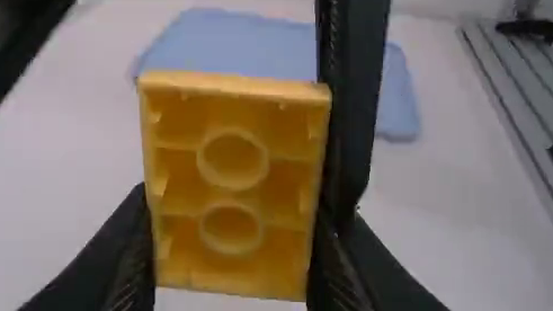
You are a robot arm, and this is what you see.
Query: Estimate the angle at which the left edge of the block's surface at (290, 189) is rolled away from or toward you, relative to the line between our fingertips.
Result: 6 degrees away
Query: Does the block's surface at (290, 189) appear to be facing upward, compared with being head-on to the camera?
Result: no
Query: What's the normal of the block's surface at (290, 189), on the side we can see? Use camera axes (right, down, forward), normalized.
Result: x=-0.01, y=0.55, z=-0.84
